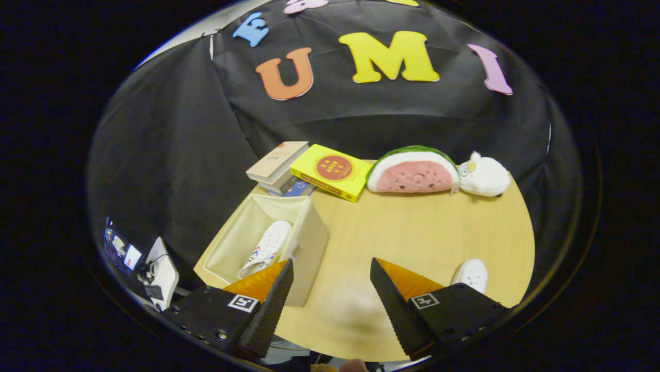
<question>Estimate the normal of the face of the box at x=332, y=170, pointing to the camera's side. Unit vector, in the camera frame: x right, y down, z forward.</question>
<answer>[-0.03, -0.62, -0.78]</answer>
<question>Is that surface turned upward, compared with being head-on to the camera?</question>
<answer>Yes</answer>
